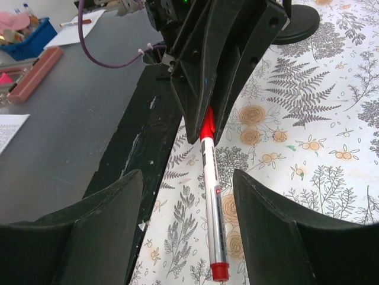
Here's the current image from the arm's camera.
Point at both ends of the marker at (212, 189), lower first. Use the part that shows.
(220, 281) and (205, 107)
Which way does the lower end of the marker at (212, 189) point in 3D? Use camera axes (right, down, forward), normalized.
[0.01, 0.75, -0.67]
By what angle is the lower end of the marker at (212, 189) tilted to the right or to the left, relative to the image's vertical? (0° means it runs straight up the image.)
5 degrees to the right
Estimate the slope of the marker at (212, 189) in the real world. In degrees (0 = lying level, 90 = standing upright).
4 degrees
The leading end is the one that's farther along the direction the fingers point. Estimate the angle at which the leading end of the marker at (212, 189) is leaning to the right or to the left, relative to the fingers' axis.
1 degree to the left
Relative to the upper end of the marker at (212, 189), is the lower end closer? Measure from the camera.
yes
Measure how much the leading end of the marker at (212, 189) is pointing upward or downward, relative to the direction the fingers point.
1 degree downward
